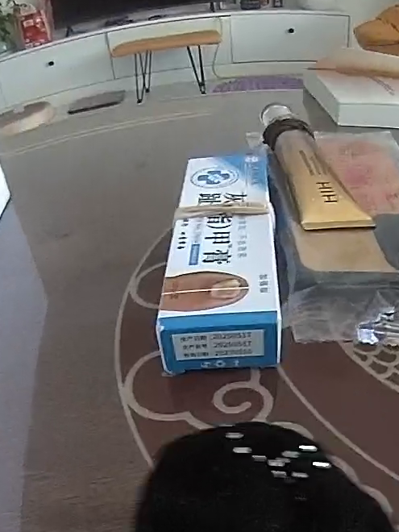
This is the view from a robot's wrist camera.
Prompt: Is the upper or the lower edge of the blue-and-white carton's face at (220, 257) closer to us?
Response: lower

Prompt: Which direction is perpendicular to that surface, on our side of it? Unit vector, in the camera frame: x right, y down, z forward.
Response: [-0.11, -0.81, -0.57]

